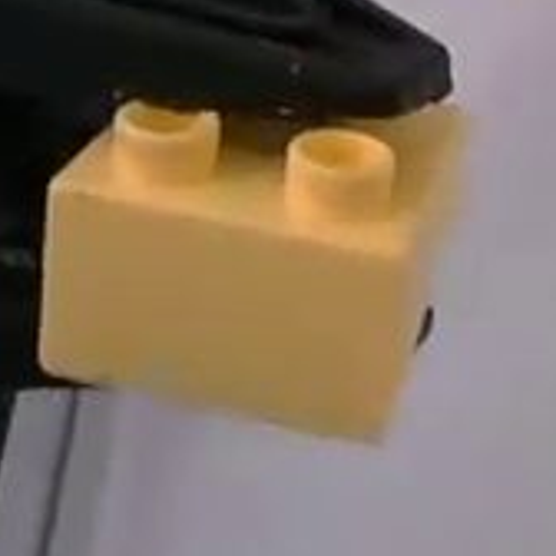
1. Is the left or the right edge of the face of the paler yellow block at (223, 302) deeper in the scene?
Left
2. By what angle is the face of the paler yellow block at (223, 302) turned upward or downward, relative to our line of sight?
Down by 30 degrees
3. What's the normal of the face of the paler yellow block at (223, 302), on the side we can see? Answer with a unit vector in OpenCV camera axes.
[-0.19, 0.47, -0.86]
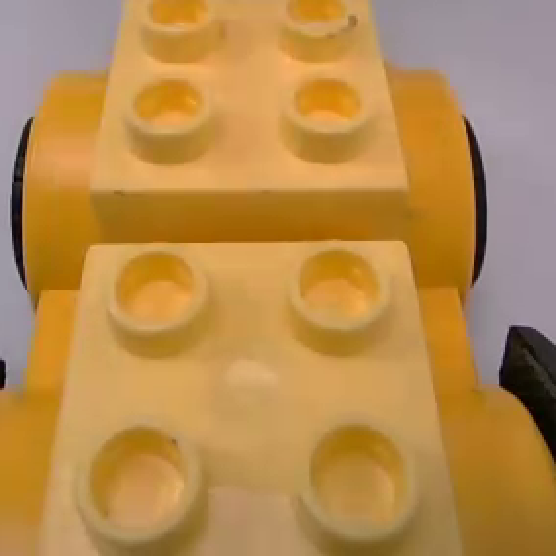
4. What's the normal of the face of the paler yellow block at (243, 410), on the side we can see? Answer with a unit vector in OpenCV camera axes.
[0.02, -0.49, -0.87]
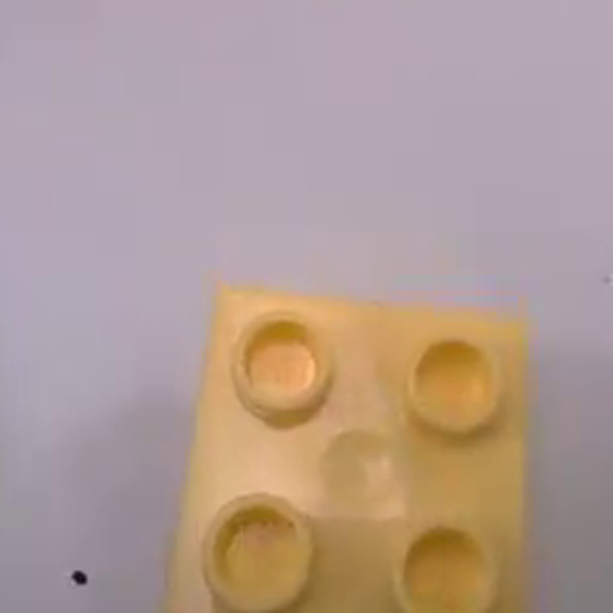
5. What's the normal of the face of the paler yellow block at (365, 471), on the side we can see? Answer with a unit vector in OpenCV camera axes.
[0.01, -0.32, -0.95]
